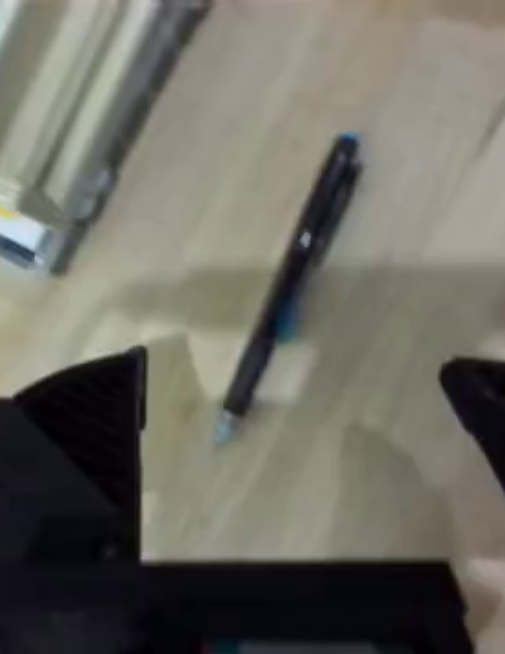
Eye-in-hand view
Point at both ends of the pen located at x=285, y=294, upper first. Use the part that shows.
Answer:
x=358, y=136 and x=216, y=442
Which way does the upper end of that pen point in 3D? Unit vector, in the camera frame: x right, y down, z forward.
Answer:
(0.42, -0.91, 0.05)
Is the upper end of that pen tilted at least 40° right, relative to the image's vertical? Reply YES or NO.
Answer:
NO
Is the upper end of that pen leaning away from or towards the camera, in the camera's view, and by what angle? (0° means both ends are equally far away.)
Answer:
7° away from the camera
